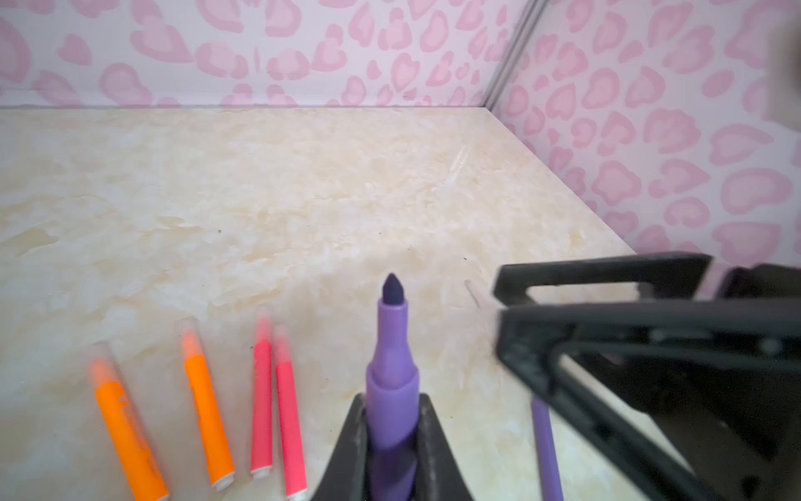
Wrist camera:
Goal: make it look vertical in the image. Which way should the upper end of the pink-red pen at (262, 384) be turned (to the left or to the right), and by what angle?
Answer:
Turn it 1° to the left.
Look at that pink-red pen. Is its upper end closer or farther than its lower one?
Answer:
Farther.
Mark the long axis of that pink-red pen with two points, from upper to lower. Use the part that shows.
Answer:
(263, 306) and (261, 478)
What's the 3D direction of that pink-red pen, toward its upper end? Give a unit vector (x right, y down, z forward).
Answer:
[-0.28, -0.75, 0.60]
